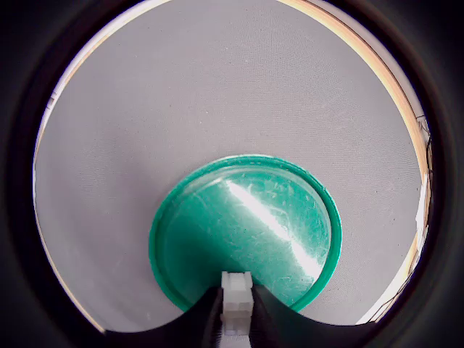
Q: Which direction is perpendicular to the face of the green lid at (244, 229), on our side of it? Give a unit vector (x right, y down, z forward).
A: (0.04, -0.06, -1.00)
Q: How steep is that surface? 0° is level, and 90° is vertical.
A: 1 degree.
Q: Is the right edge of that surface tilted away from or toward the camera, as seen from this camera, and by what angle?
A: 6 degrees away from the camera.
